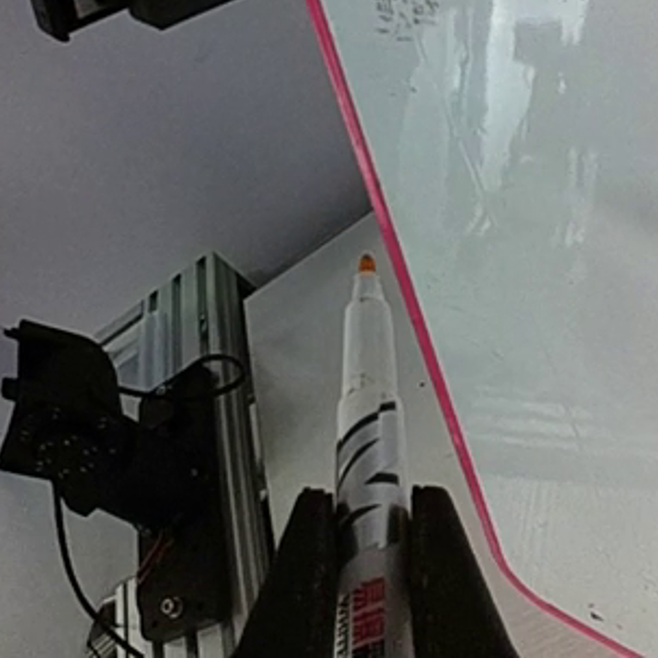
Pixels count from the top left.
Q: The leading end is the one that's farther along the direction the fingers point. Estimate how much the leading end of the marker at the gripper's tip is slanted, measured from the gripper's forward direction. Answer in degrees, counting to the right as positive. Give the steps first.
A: Ends: upper (x=372, y=255); lower (x=367, y=657)
Axis, lower to upper (right, down, forward): [0.05, -0.65, 0.76]
Fingers: [0.05, -0.66, 0.75]
Result: 0
